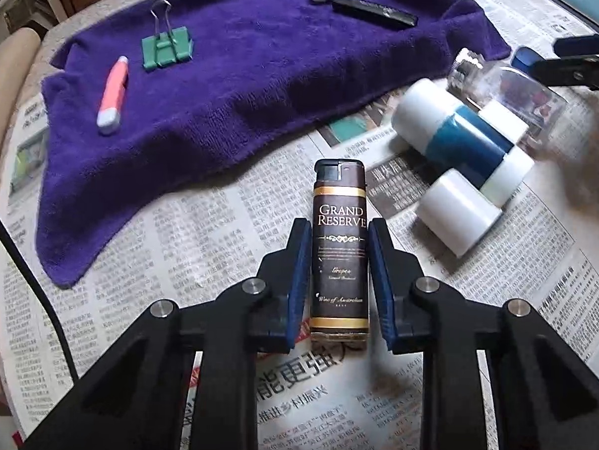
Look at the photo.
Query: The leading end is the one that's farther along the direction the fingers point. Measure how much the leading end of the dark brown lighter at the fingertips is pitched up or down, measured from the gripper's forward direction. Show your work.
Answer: Ends: upper <342, 159>; lower <336, 340>
Axis, lower to upper (right, down, forward): [0.09, -0.95, 0.29]
Fingers: [0.11, -0.49, 0.87]
Result: up by 43°
